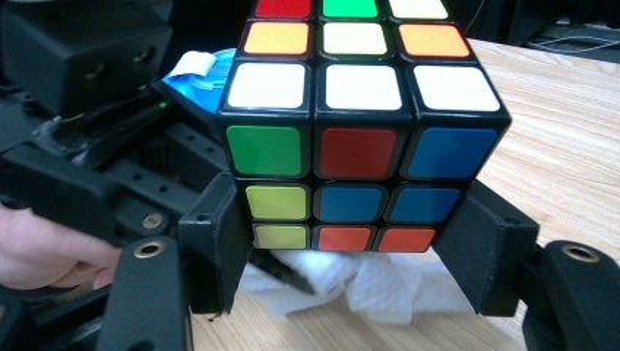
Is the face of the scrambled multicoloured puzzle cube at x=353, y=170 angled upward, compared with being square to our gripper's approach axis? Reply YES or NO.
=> NO
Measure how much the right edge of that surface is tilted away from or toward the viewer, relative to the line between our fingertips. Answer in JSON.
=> {"direction": "none", "degrees": 0}
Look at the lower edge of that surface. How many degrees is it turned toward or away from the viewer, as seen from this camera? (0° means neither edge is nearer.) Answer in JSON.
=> {"direction": "away", "degrees": 50}
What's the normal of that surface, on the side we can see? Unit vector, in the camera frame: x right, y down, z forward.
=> (0.01, 0.78, -0.63)
